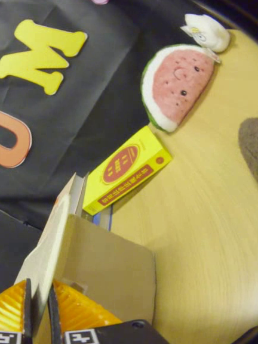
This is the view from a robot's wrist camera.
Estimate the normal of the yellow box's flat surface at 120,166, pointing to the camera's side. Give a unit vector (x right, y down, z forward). (-0.66, -0.58, -0.48)
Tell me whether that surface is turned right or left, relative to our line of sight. left
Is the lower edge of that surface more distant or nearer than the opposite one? nearer
